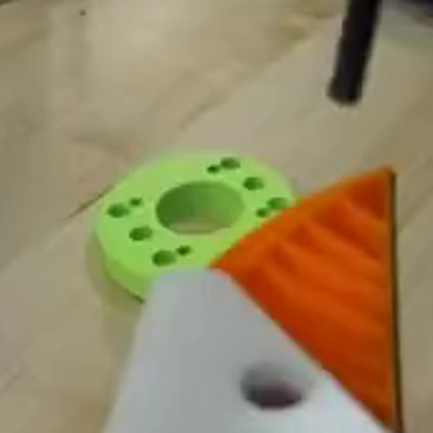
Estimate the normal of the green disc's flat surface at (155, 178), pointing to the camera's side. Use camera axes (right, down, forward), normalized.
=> (-0.08, -0.77, -0.63)
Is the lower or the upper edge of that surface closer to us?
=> Lower
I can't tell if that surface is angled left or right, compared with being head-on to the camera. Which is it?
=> Left
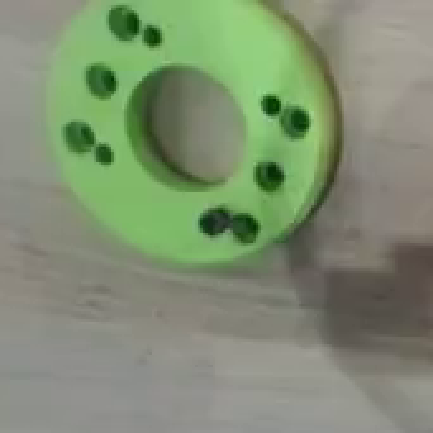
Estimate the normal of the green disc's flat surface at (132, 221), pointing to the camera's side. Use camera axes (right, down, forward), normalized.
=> (-0.27, 0.15, -0.95)
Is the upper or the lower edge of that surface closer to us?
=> Upper
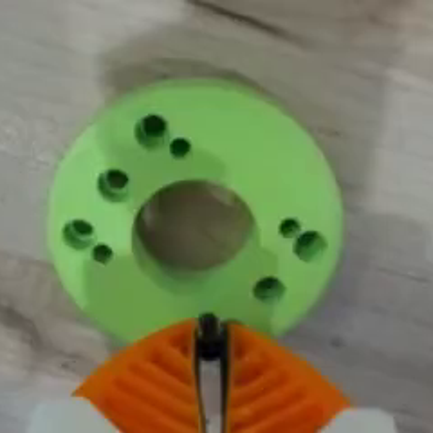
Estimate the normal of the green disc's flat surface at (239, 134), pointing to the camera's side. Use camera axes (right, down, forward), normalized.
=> (0.03, 0.35, -0.94)
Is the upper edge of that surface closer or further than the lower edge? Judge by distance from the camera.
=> Closer
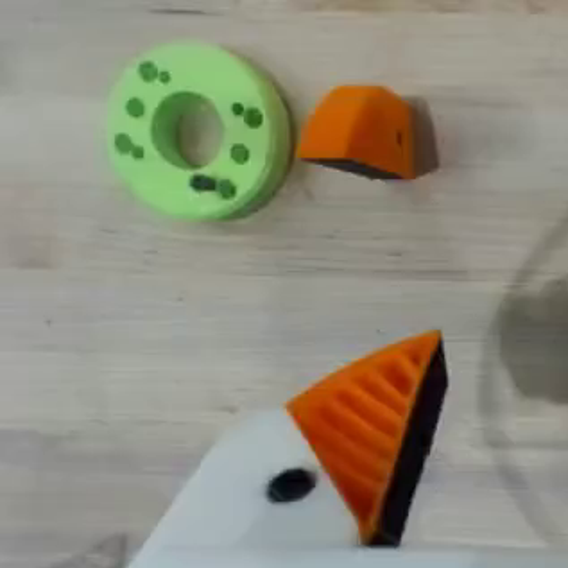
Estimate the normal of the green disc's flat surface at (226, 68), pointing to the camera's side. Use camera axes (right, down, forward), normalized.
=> (-0.46, 0.05, -0.88)
